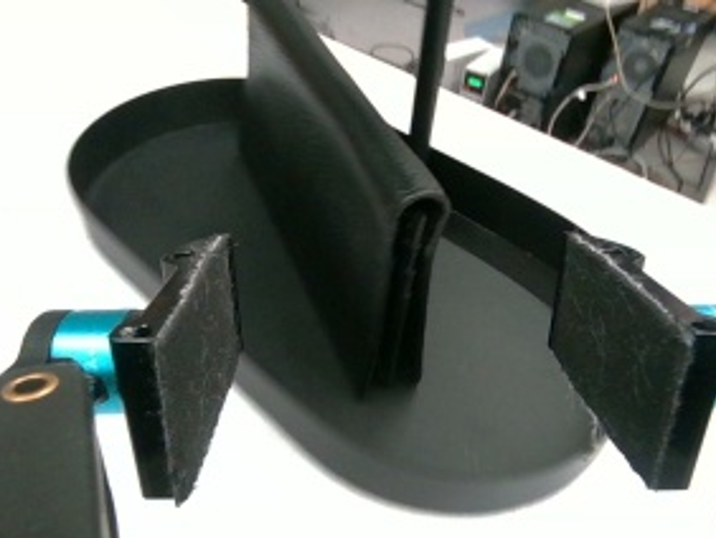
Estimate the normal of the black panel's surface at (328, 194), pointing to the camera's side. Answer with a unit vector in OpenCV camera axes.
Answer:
x=-0.92, y=0.16, z=-0.37
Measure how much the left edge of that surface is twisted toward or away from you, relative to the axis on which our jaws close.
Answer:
67 deg away
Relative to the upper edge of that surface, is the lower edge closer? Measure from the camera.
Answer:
no
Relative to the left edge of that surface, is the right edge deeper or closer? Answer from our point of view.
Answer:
closer
